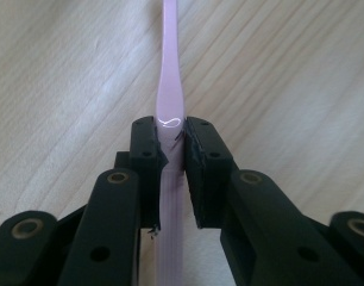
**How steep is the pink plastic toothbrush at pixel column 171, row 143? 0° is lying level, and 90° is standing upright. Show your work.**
Ends: upper column 169, row 0; lower column 173, row 285
Axis, lower to upper (right, down, forward): [-0.02, -0.99, 0.13]
Up: [0.16, 0.04, -0.99]
Result: 10°

